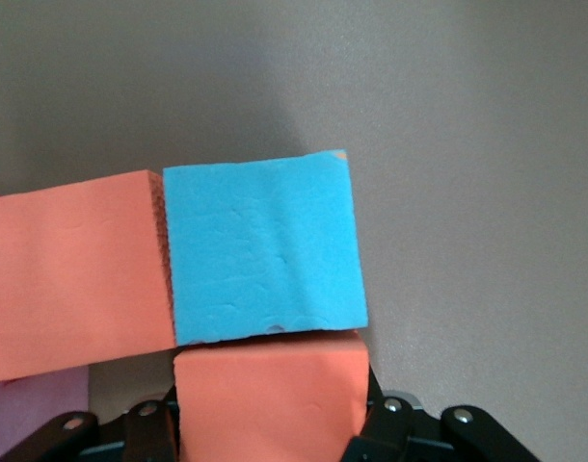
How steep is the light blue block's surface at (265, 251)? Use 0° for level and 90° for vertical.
0°
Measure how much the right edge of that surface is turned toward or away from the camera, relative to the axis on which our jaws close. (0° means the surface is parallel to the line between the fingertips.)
toward by 1°
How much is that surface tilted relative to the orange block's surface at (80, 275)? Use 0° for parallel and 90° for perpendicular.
3°
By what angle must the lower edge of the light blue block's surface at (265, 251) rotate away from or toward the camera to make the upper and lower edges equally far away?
turn it away from the camera by 3°
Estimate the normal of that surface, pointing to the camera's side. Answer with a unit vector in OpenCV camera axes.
x=-0.04, y=-0.11, z=-0.99
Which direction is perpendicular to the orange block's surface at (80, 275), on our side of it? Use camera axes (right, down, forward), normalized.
x=0.00, y=-0.07, z=-1.00
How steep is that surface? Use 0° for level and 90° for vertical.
3°
